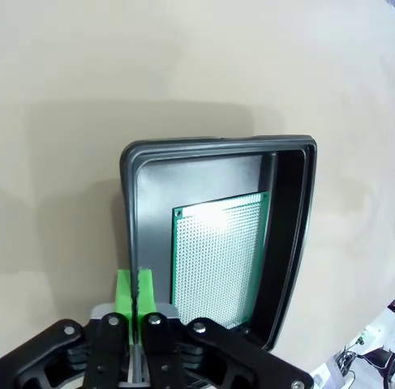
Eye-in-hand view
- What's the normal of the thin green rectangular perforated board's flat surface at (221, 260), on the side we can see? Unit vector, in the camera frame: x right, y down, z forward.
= (0.52, 0.26, -0.82)
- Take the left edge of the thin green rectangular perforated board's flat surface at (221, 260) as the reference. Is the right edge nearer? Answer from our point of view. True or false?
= False.
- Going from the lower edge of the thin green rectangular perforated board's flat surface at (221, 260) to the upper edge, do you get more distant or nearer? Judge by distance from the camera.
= Nearer.
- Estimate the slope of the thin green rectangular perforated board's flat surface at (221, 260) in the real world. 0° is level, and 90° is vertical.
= 2°.
